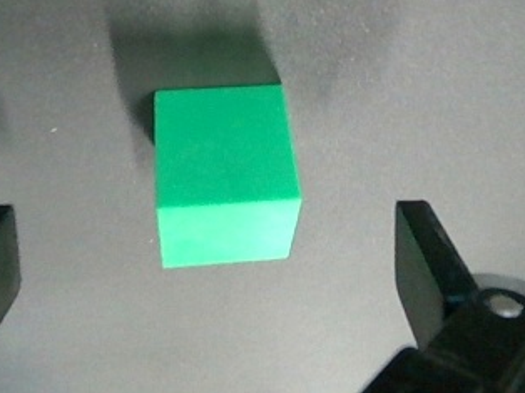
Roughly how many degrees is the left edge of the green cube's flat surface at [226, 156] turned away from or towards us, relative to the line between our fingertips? 4 degrees towards
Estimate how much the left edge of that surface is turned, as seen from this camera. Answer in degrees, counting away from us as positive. -1
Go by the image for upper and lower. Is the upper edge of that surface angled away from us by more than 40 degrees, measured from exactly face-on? no
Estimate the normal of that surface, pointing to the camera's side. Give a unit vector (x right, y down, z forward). (0.07, -0.41, -0.91)
